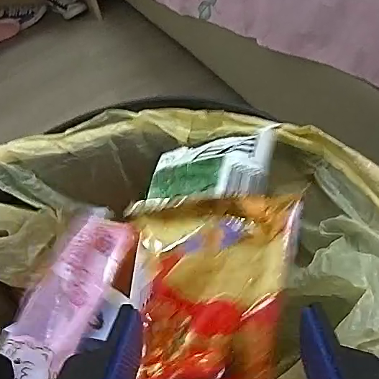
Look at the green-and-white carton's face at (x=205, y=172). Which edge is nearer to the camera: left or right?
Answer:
Right
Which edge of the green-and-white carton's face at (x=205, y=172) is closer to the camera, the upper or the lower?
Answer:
Lower
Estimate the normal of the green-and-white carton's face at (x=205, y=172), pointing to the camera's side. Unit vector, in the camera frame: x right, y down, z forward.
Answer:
x=-0.47, y=-0.56, z=-0.68
